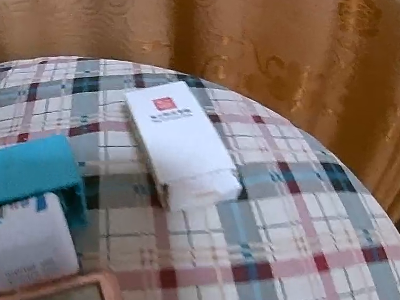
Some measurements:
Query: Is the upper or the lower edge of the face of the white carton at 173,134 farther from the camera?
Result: The upper edge.
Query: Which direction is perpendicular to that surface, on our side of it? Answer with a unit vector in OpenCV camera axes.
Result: [0.07, -0.70, -0.71]
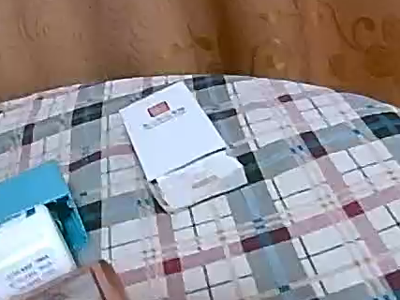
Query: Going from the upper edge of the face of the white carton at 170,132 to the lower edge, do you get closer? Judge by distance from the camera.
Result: Yes.
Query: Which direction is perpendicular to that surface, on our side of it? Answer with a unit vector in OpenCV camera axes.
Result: [-0.28, -0.77, -0.58]
